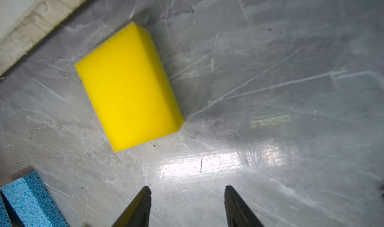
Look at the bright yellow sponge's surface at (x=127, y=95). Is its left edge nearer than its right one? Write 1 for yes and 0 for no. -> 0
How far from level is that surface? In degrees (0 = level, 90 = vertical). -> 1°
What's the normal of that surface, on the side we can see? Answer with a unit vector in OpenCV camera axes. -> x=-0.22, y=0.23, z=-0.95
